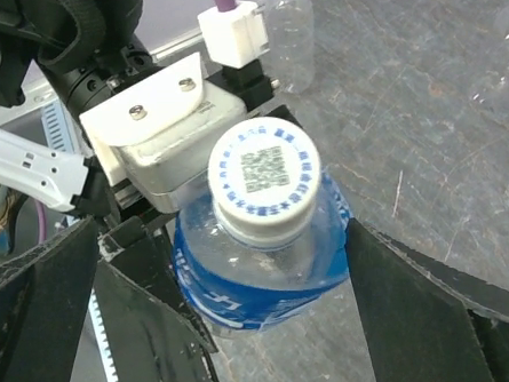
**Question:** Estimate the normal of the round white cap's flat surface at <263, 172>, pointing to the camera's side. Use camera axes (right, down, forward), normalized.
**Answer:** [-0.07, -0.29, -0.95]

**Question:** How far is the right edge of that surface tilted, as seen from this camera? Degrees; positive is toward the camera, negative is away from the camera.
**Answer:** 3

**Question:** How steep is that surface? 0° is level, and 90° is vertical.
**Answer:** 4°

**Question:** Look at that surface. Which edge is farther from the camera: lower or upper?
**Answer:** The upper edge

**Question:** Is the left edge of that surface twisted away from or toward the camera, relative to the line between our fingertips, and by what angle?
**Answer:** 7° away from the camera

